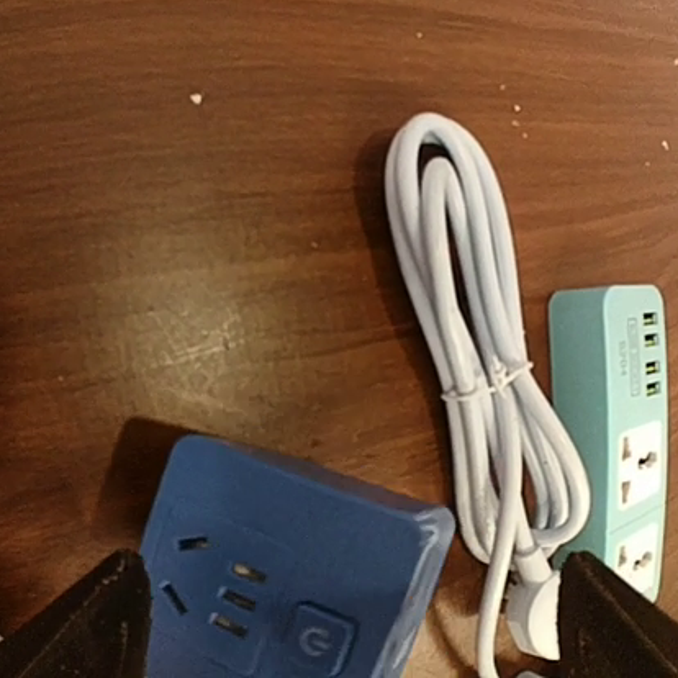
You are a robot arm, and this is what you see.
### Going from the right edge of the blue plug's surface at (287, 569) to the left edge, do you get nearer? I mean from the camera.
No.

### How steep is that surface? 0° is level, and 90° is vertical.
47°.

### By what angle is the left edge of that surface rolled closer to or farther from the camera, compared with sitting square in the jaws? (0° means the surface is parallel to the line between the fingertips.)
17° farther.

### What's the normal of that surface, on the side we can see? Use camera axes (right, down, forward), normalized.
x=-0.32, y=-0.26, z=-0.91

